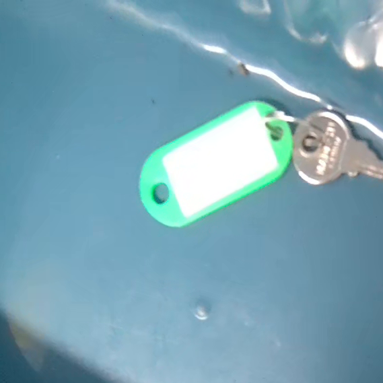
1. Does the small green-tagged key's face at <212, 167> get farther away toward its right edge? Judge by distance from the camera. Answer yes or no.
No
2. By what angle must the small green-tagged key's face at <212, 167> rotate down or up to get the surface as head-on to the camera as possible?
Turn it down by 16 degrees
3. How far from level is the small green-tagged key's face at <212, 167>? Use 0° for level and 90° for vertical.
2 degrees
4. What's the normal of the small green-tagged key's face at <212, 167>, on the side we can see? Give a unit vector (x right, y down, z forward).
x=-0.35, y=-0.22, z=-0.91
